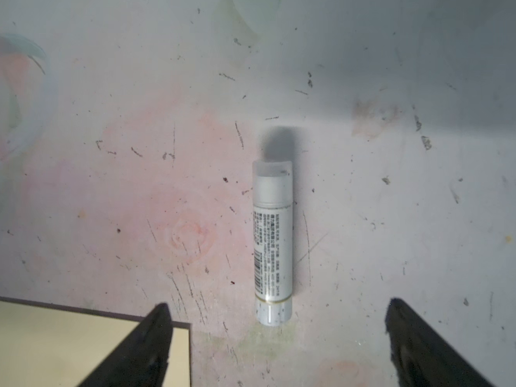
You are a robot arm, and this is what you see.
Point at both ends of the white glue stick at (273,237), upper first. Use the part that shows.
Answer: (273,160) and (274,325)
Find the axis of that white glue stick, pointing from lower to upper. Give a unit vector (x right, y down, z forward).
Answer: [-0.01, -0.98, -0.22]
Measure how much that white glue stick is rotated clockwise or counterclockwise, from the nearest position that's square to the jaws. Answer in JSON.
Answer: {"direction": "none", "degrees": 0}
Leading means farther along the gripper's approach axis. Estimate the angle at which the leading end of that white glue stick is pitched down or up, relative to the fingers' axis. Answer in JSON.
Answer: {"direction": "up", "degrees": 70}
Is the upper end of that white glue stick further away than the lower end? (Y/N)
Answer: N
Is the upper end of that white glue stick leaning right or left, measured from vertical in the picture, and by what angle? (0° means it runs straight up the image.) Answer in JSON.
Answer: {"direction": "none", "degrees": 0}
